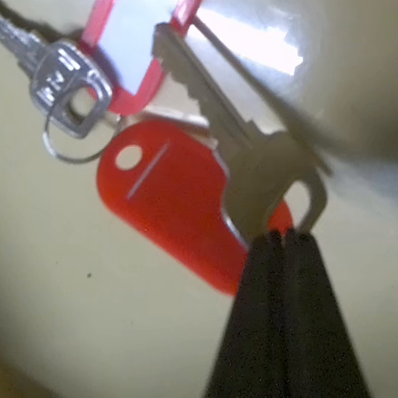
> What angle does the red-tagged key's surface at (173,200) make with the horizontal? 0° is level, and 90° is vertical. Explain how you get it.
Normal (right, down, forward): [-0.34, 0.32, -0.89]
Up: [-0.33, 0.58, -0.74]
Result: 17°
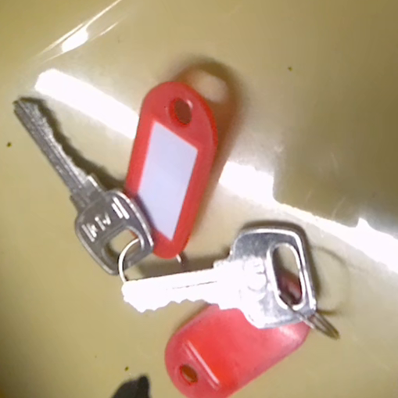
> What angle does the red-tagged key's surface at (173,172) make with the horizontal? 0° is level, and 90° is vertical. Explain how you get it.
Normal (right, down, forward): [-0.38, 0.47, -0.80]
Up: [-0.36, 0.39, -0.85]
Result: 6°
